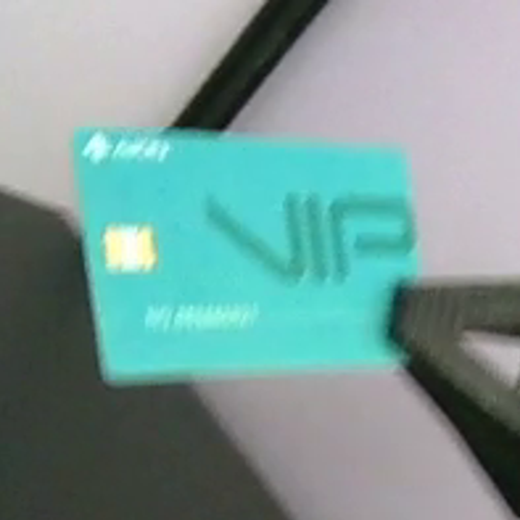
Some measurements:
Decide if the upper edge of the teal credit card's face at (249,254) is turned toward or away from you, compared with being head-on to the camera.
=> Away.
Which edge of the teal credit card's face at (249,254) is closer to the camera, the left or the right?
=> Left.
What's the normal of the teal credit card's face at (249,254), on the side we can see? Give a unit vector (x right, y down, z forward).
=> (0.40, -0.33, -0.85)
